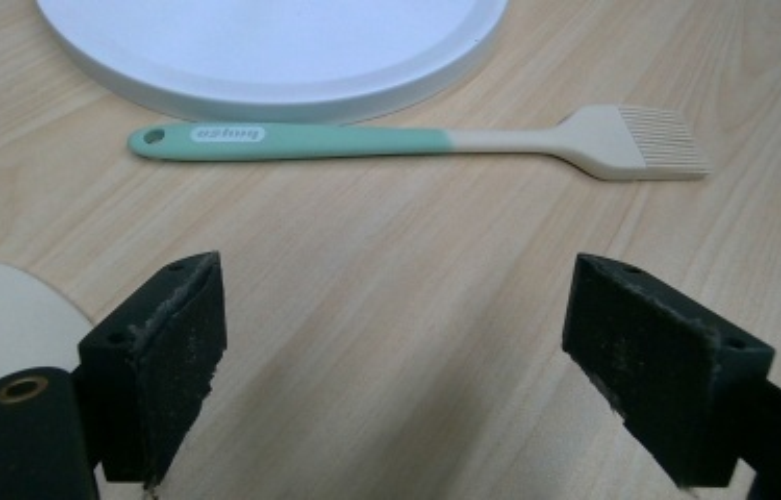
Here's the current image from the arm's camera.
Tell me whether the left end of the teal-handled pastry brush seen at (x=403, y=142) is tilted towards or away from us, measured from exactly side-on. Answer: Towards
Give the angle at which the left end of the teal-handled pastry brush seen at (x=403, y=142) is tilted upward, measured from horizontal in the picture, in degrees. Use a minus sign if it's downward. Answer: 0
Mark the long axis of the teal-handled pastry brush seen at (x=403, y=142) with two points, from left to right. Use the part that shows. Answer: (x=127, y=145) and (x=714, y=140)
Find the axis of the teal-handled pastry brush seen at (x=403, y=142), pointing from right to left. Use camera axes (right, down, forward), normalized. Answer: x=-0.99, y=0.03, z=-0.16
